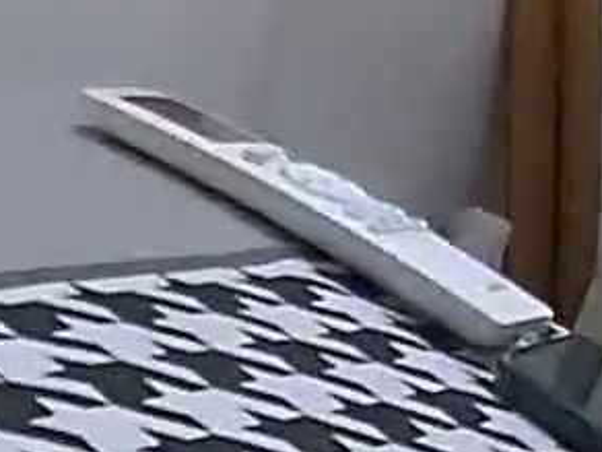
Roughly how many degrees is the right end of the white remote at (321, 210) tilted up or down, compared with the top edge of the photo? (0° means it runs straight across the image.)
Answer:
down by 29 degrees
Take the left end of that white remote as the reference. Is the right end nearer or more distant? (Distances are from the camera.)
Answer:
nearer
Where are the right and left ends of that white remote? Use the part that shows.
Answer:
(546, 348) and (84, 90)
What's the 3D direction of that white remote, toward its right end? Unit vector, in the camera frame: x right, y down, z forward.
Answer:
x=0.78, y=0.42, z=-0.46
